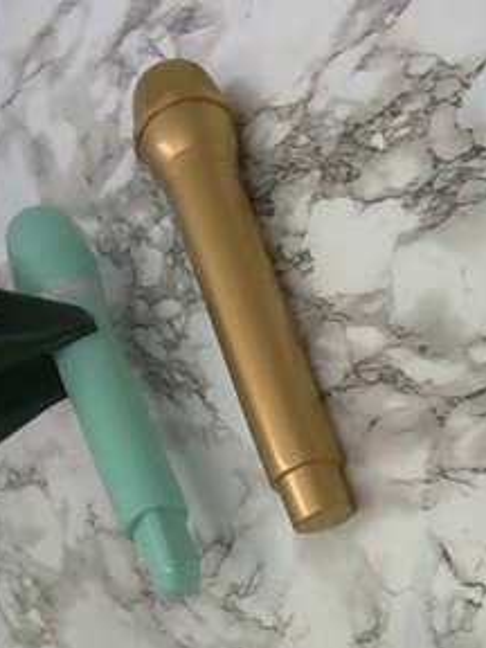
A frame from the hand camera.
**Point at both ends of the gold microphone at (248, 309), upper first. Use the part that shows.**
(159, 63) and (327, 527)

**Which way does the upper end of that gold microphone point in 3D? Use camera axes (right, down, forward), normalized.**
[-0.29, -0.81, 0.50]

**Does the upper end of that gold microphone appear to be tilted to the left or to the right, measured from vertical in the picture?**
to the left

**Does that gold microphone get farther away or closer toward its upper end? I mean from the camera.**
farther away

